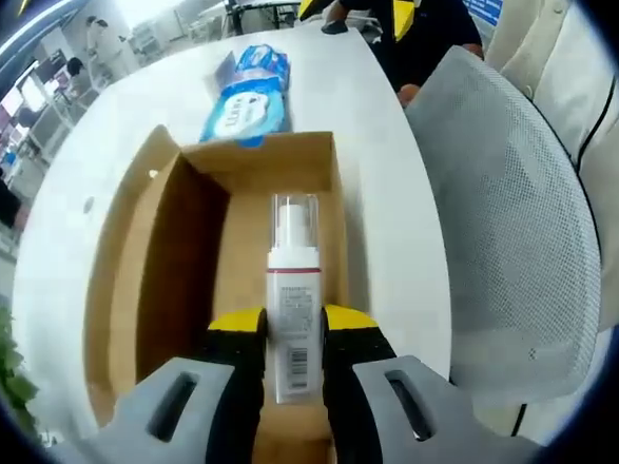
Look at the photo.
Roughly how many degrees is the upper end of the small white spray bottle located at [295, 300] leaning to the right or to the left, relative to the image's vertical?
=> 0°
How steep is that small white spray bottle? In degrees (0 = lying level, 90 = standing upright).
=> 6°
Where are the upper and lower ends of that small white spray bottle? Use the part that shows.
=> [294, 194] and [296, 403]
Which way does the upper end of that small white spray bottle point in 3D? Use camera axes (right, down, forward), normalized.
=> [-0.03, -0.96, 0.27]
